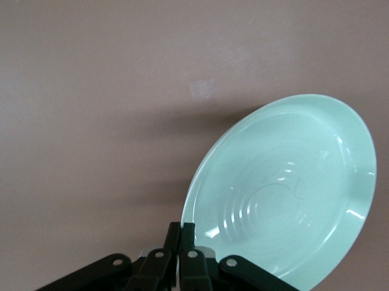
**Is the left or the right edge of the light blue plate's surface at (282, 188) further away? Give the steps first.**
Normal (right, down, forward): [0.27, 0.31, -0.91]
Result: the right edge

